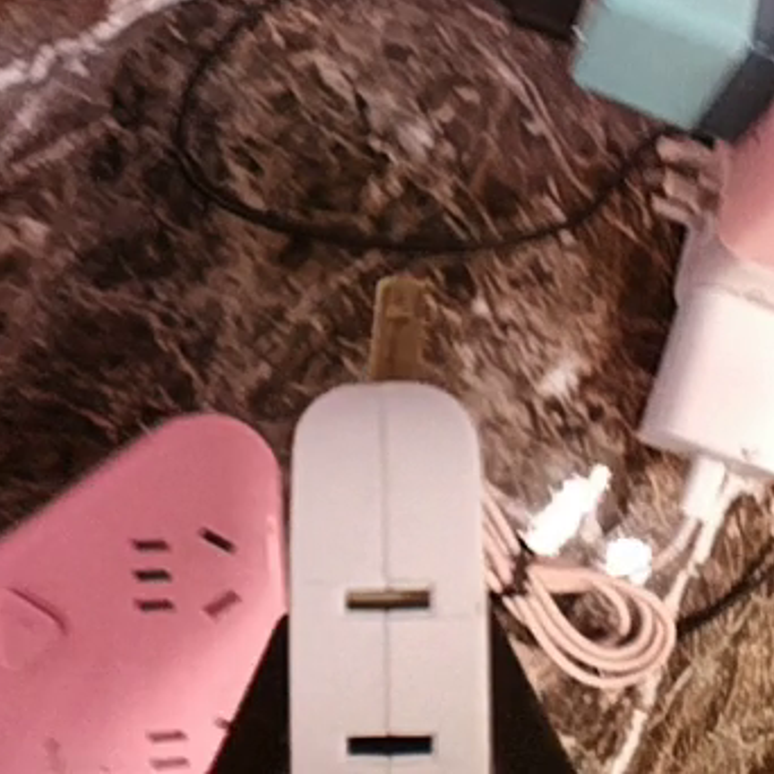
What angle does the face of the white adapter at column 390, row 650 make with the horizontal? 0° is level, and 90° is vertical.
15 degrees
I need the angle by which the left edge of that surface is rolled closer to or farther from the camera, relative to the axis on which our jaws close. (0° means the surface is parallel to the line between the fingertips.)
closer by 3 degrees
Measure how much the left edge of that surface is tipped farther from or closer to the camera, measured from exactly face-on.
closer by 2 degrees
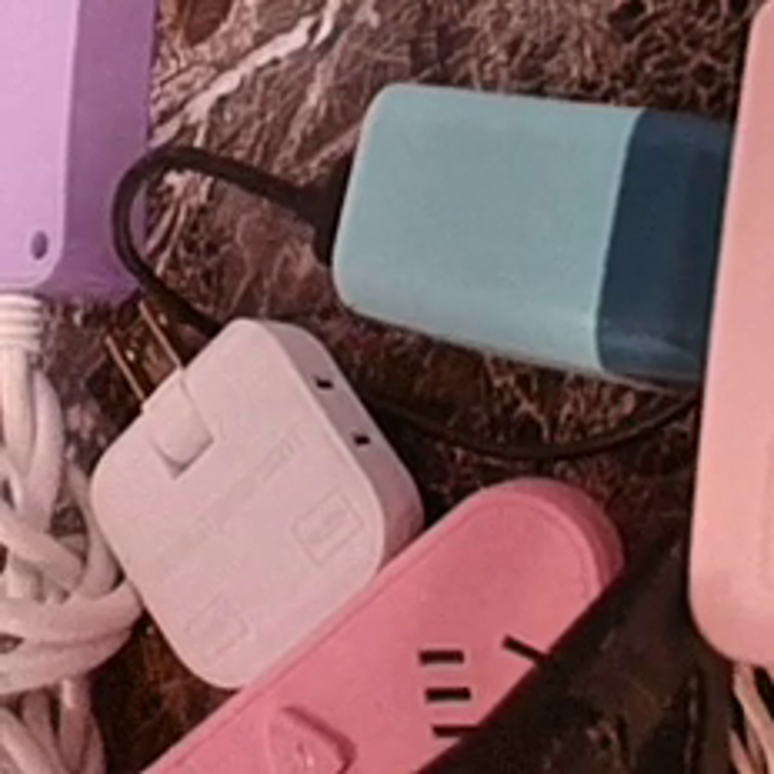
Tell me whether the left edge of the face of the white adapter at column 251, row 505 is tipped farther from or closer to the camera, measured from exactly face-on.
farther
